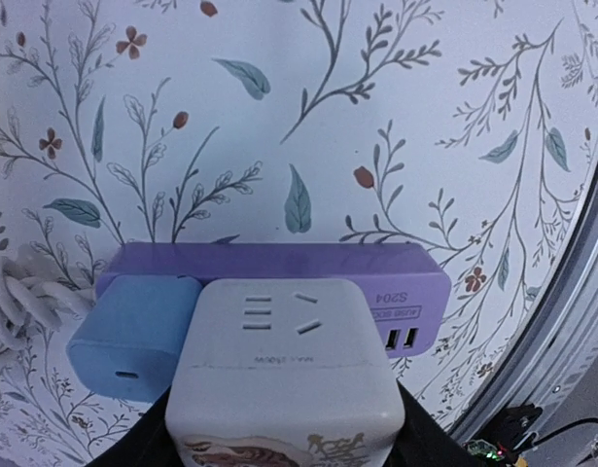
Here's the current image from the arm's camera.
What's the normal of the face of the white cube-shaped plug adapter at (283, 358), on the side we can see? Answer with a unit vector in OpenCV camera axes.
[0.03, -0.91, -0.41]
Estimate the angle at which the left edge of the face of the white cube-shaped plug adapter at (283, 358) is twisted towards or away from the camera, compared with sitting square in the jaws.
0°
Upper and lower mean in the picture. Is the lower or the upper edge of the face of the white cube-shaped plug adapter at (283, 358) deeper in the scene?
The upper edge
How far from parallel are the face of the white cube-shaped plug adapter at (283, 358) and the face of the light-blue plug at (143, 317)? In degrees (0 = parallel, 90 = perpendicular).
2°
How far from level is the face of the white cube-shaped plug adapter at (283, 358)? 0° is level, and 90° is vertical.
89°
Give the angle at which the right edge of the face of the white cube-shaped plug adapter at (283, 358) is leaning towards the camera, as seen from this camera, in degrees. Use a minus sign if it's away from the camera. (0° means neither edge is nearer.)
-1
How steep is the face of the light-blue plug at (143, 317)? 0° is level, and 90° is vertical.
87°
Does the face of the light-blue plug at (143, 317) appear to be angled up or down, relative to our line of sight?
Up
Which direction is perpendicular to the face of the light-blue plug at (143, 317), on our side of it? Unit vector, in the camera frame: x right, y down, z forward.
[0.02, -0.90, -0.44]
